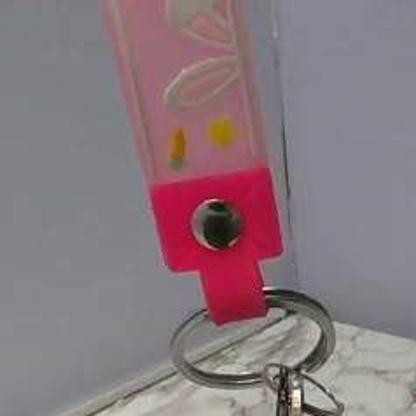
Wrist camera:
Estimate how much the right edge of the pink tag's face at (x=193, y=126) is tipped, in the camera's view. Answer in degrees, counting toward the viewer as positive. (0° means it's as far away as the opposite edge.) 4
